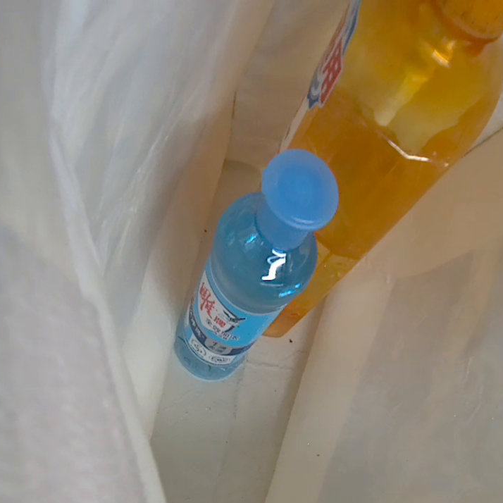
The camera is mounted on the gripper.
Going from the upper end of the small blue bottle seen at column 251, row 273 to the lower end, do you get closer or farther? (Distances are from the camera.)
Farther.
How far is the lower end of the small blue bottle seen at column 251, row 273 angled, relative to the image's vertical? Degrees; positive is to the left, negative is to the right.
31
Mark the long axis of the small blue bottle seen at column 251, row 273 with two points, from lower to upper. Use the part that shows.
column 190, row 373 and column 320, row 159
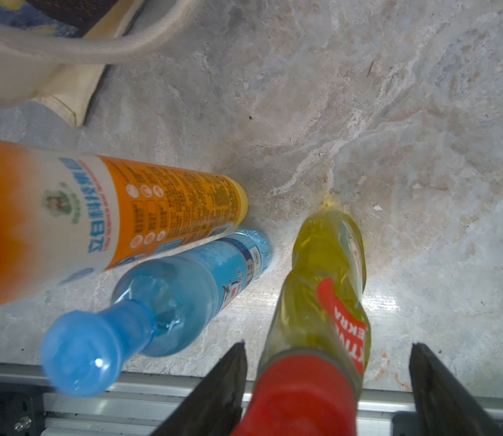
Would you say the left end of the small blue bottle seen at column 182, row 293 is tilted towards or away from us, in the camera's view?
Towards.
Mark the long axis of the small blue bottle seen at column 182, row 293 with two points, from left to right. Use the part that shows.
column 48, row 378 and column 267, row 239
